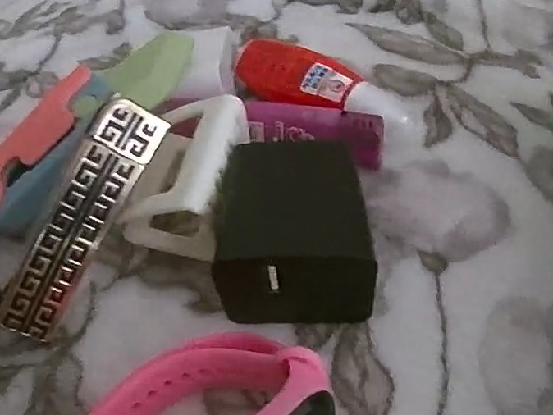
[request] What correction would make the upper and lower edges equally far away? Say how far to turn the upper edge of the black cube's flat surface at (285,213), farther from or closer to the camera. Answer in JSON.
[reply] {"turn": "closer", "degrees": 44}
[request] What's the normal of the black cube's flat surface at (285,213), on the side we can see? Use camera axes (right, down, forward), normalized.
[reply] x=-0.07, y=-0.71, z=-0.70
